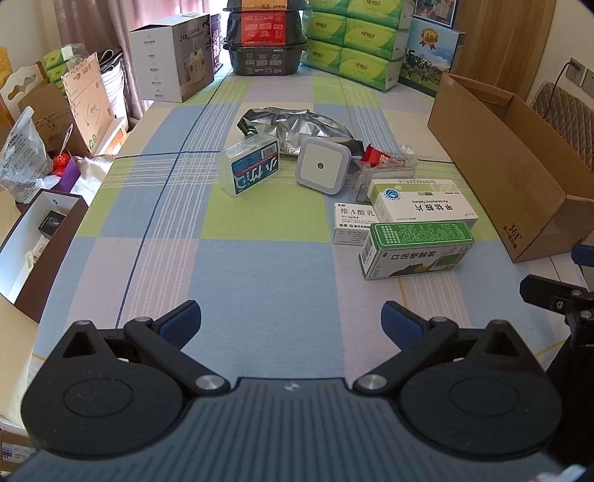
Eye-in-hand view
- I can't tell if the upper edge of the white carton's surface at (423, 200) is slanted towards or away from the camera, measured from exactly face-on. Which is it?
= Away from the camera.
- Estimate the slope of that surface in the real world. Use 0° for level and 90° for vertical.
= 2 degrees.
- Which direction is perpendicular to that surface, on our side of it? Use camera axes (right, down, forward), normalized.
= x=0.06, y=-0.62, z=-0.78
